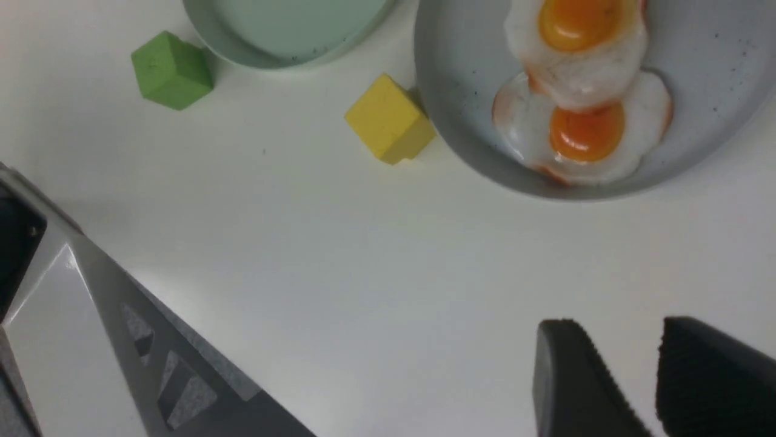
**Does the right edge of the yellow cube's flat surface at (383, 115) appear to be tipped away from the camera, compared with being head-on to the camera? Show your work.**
Normal (right, down, forward): (-0.41, -0.07, -0.91)
Result: No

